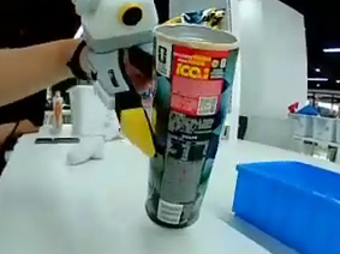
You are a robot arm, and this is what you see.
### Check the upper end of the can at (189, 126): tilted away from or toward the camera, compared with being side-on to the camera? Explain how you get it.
Ends: upper (200, 25); lower (169, 227)
Axis, lower to upper (right, down, forward): [0.10, -0.83, -0.54]
Result: toward

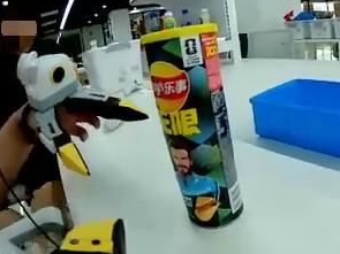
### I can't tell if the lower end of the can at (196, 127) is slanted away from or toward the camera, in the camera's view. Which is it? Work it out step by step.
Ends: lower (219, 226); upper (178, 27)
Axis, upper to lower (right, down, forward): [0.22, 0.91, 0.35]
Result: away

